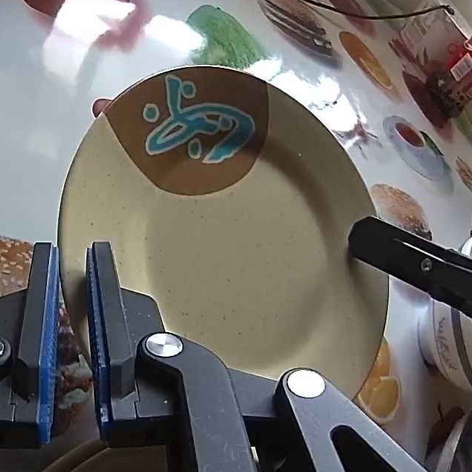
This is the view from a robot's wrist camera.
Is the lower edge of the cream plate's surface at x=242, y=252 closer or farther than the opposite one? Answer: Closer
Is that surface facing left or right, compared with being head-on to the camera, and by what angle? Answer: Right by 36 degrees
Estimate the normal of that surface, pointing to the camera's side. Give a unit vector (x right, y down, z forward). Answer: (0.56, -0.25, -0.79)
